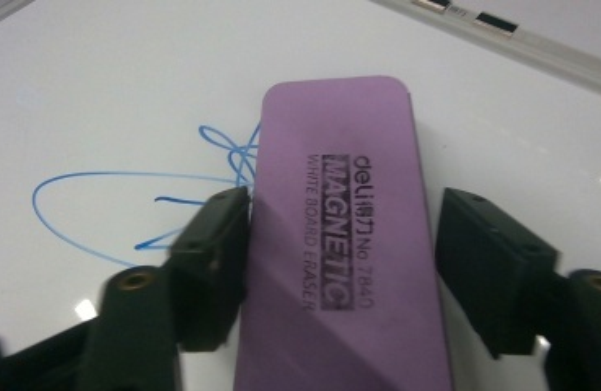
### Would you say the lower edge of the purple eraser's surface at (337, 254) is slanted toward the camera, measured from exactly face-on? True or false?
true

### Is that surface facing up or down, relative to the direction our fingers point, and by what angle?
up by 42 degrees

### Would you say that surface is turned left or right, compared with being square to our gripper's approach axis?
left

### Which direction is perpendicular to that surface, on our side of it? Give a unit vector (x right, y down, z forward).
x=-0.13, y=-0.40, z=-0.91

